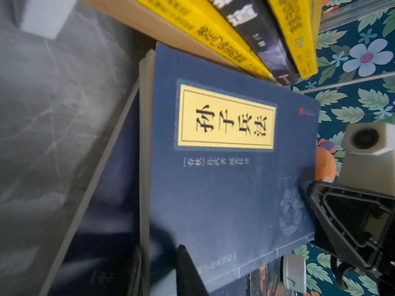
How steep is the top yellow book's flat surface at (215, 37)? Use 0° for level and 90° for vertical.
83 deg.

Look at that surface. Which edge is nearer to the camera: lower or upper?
Upper.

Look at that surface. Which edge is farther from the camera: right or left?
Right.

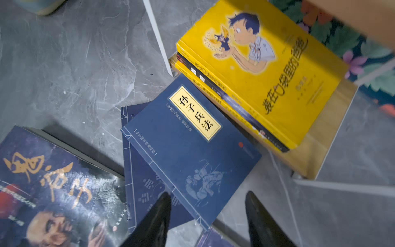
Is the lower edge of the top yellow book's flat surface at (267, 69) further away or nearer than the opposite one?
Nearer.

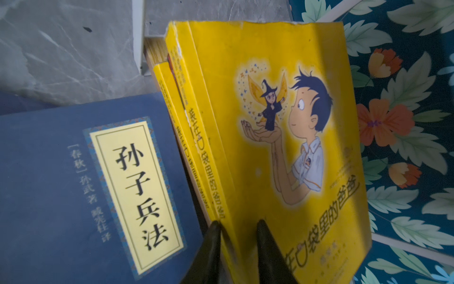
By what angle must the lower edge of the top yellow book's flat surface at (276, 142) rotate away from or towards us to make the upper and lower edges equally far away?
Turn it towards us by 1 deg.

